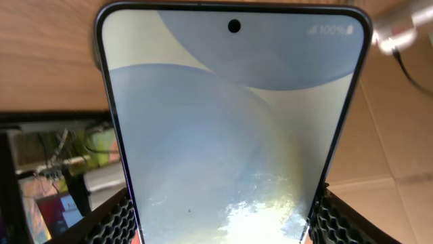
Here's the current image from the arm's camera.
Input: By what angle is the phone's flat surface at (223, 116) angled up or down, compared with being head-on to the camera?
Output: down by 25 deg
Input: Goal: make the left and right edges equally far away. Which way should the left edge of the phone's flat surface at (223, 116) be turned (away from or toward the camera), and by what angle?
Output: turn it away from the camera by 2 deg
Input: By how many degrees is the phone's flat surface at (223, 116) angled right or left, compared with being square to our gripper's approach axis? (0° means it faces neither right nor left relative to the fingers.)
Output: 0 deg
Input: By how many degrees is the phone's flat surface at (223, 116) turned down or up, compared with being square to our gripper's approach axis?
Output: 0 deg
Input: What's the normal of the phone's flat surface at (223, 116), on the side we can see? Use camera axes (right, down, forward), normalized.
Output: x=0.00, y=0.44, z=-0.90
